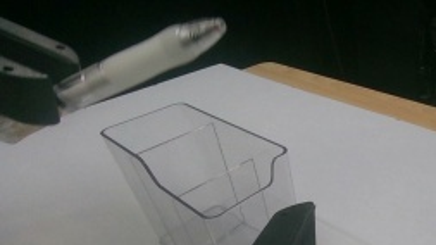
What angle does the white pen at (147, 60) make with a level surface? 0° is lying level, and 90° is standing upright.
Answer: 20°
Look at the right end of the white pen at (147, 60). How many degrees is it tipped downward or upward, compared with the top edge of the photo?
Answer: 25° upward
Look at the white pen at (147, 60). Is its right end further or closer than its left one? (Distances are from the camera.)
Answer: closer
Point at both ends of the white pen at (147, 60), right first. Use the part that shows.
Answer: (225, 24) and (59, 101)
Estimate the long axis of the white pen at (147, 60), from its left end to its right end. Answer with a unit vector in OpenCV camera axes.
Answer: [0.71, -0.27, -0.65]
